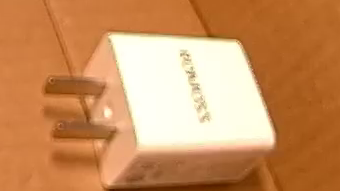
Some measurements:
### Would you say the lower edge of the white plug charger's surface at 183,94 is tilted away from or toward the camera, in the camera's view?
Toward the camera

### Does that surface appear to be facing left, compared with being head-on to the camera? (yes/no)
No

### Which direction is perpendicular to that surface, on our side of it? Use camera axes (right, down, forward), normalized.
(0.44, -0.52, -0.73)

